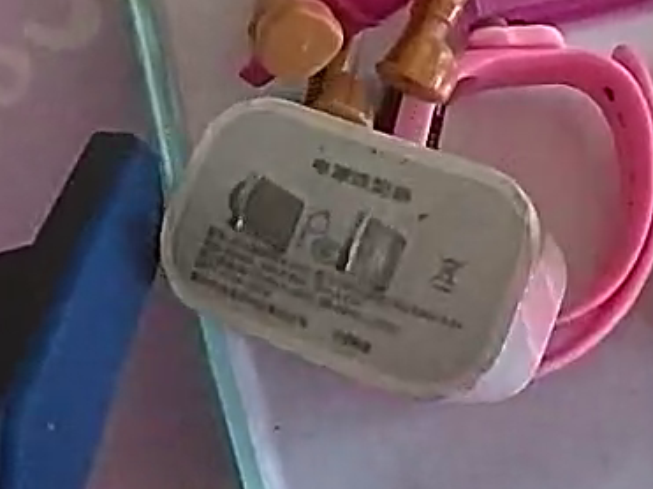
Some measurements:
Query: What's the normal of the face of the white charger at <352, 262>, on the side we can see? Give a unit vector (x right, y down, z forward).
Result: (-0.27, -0.03, -0.96)
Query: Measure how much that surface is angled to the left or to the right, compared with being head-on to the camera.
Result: 15 deg left.
